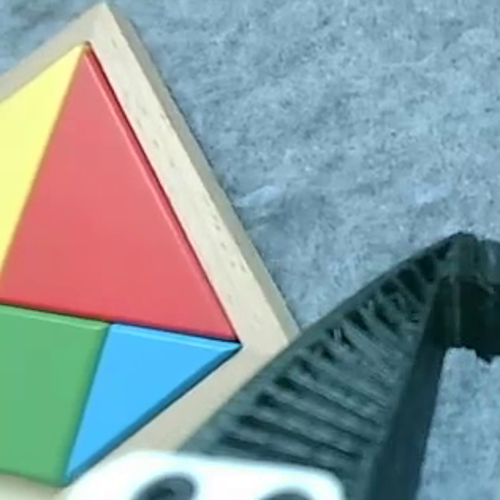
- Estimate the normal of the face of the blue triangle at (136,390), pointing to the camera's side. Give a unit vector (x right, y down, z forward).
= (-0.53, -0.18, -0.83)
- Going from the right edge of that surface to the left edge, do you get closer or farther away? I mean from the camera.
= farther away
